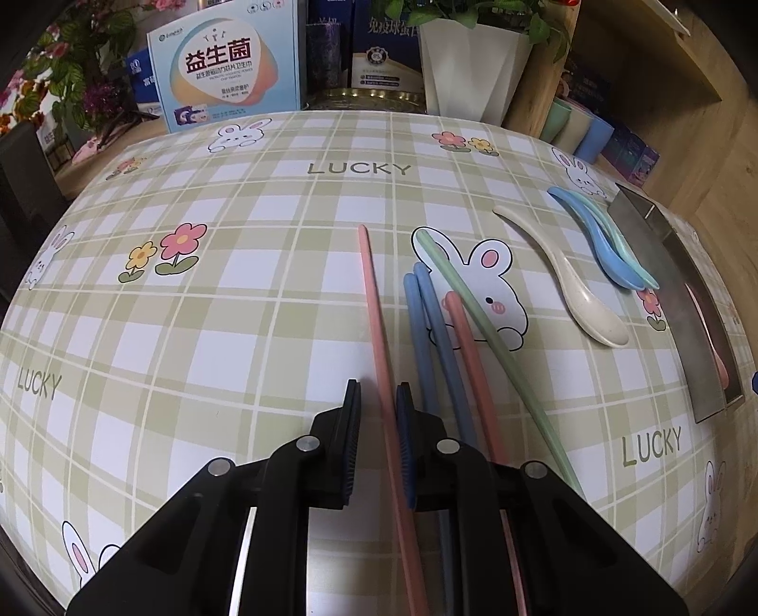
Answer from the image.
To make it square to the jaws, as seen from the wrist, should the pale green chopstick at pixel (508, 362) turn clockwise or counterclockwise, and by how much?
turn it CW by 33°
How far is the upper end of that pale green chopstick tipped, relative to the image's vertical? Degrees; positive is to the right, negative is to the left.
-31
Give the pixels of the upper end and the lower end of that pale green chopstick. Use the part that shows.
(418, 231) and (580, 500)
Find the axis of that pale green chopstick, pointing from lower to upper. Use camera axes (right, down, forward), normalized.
(-0.42, -0.79, 0.46)
